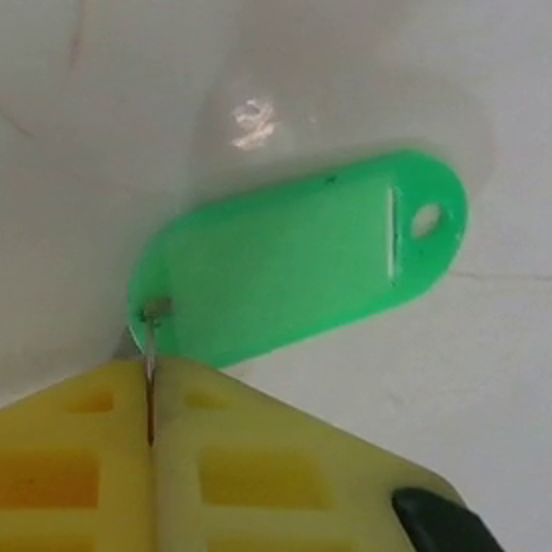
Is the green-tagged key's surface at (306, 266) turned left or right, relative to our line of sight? Right.
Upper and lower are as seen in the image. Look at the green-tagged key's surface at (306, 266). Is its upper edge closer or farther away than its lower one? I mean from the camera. Closer.
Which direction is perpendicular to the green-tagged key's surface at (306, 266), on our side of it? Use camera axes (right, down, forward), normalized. x=0.42, y=0.51, z=-0.75
